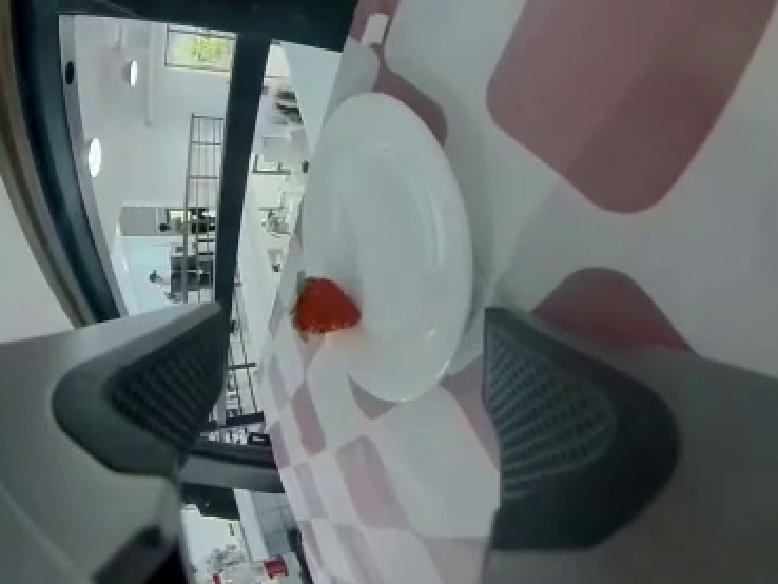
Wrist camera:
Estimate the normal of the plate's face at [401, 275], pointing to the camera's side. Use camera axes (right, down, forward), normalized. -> [-0.81, 0.18, -0.56]
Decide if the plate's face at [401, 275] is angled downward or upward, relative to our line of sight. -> Down.
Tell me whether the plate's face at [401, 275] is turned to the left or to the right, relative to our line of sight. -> Left.
